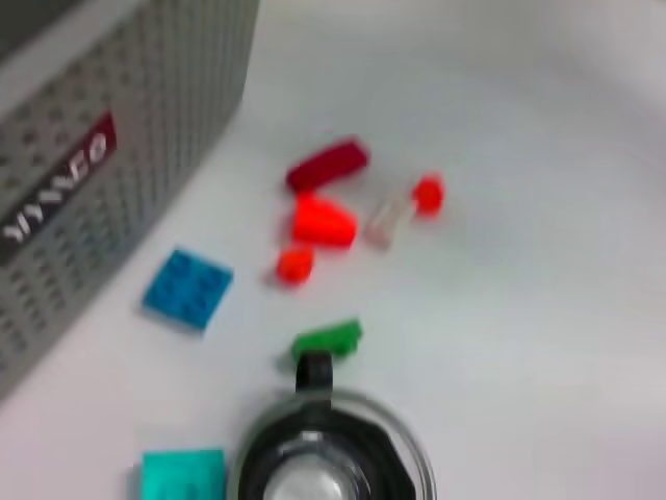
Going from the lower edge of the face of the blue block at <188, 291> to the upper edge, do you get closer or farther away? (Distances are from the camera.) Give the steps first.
Normal (right, down, forward): [0.18, -0.46, -0.87]
Result: farther away
